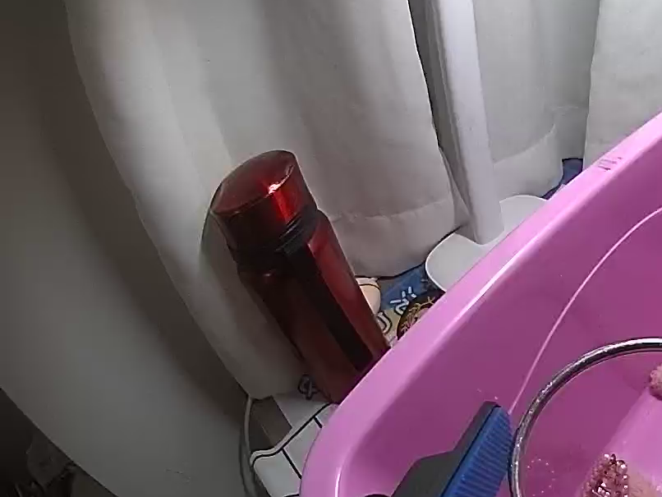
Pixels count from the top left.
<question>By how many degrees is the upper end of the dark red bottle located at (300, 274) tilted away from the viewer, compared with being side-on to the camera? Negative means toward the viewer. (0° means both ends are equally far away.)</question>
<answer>-29</answer>
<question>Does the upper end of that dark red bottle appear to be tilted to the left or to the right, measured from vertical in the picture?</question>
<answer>Left</answer>
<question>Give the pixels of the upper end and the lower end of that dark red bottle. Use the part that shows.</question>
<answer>(249, 159) and (364, 383)</answer>
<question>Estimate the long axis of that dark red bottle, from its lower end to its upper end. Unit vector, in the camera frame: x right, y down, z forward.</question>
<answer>(-0.40, -0.80, -0.45)</answer>
